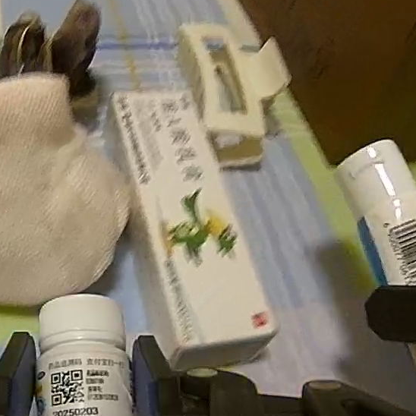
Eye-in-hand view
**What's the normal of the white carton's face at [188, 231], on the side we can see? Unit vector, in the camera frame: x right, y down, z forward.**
(0.28, -0.59, -0.75)

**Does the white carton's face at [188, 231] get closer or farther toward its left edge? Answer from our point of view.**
Closer.

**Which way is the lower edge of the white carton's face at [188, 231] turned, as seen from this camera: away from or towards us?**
Towards.

